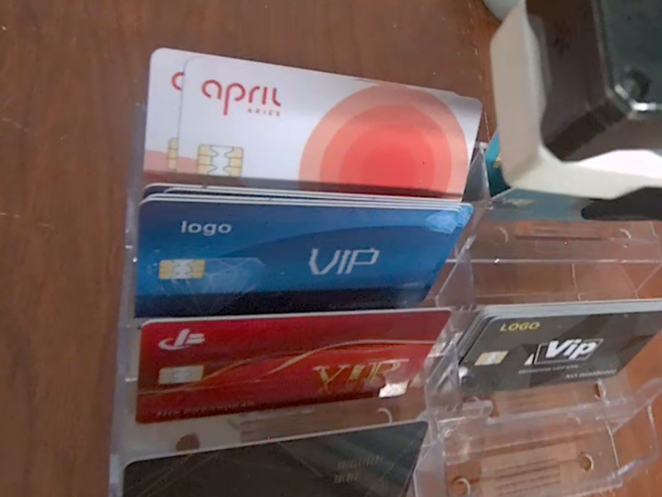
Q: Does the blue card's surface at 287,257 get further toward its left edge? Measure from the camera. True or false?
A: False.
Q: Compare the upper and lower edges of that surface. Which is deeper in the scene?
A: Lower.
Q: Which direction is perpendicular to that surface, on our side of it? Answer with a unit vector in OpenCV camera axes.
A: x=0.13, y=0.79, z=-0.60
